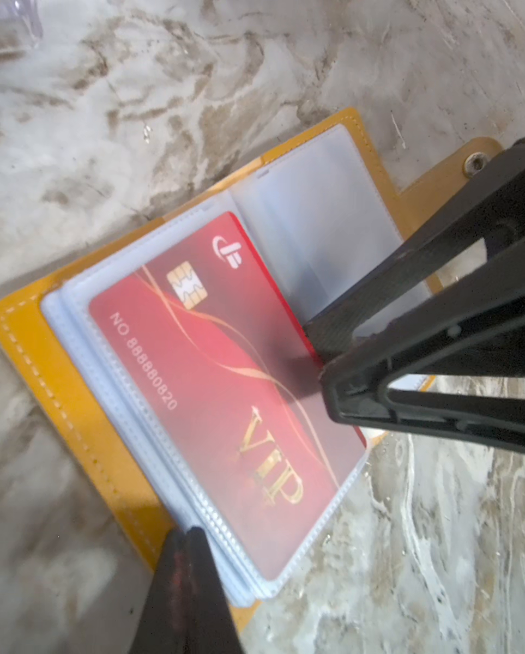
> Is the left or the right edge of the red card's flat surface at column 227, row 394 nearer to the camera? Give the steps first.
Normal (right, down, forward): x=0.61, y=-0.19, z=-0.77
Result: left
